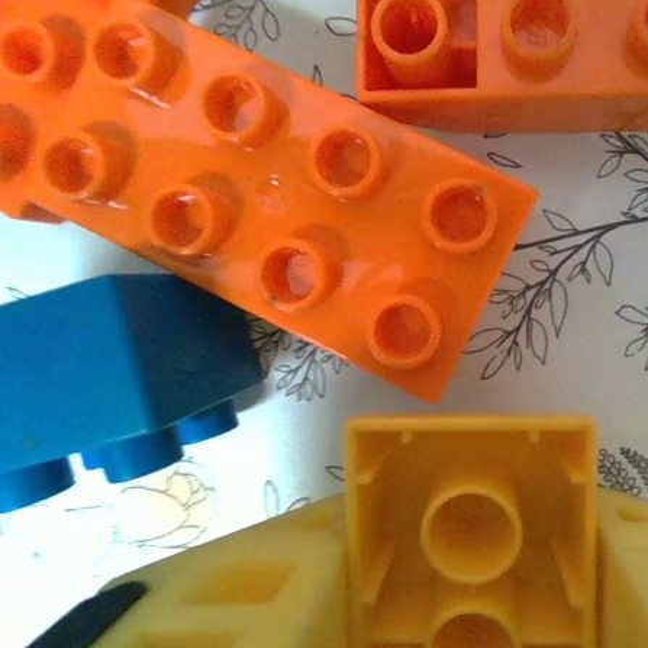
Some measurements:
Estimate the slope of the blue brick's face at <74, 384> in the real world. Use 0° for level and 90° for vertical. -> 1°.
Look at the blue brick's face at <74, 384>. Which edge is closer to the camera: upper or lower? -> Upper.
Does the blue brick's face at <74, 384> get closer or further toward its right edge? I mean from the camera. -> Closer.
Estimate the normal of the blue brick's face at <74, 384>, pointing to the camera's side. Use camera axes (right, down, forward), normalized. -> x=-0.31, y=0.09, z=-0.95
